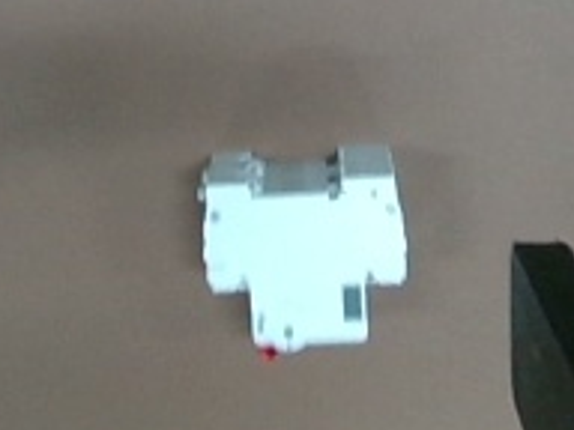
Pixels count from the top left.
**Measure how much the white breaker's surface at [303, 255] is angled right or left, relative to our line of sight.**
Left by 1°

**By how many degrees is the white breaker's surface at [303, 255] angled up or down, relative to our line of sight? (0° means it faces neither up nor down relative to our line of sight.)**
Down by 25°

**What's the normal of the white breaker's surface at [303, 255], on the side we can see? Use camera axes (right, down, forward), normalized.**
(-0.03, 0.39, -0.92)

